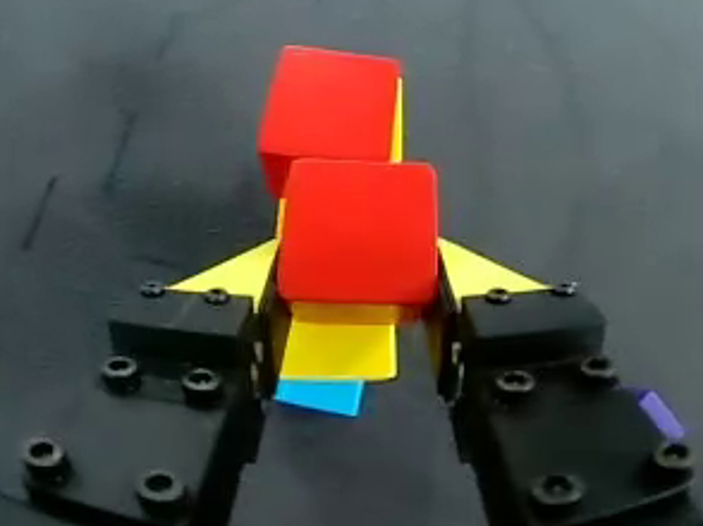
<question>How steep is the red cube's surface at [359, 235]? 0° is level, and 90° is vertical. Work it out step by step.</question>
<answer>Normal (right, down, forward): (0.03, -0.26, -0.97)
Up: (0.05, -0.24, -0.97)
Result: 1°</answer>
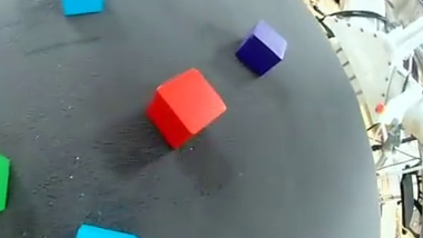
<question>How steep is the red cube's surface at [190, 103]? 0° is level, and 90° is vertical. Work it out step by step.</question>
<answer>Normal (right, down, forward): (0.46, -0.38, -0.80)
Up: (0.46, -0.36, -0.81)
Result: 1°</answer>
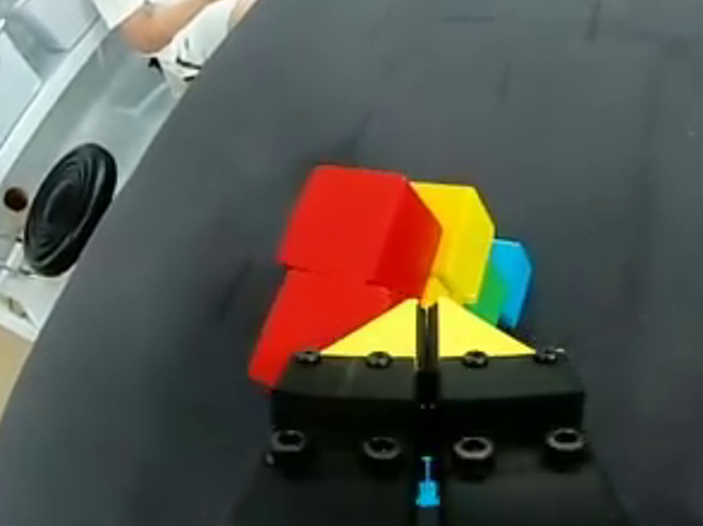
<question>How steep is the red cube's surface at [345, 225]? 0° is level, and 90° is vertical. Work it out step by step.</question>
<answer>Normal (right, down, forward): (-0.47, -0.36, -0.81)
Up: (-0.45, -0.40, -0.80)
Result: 3°</answer>
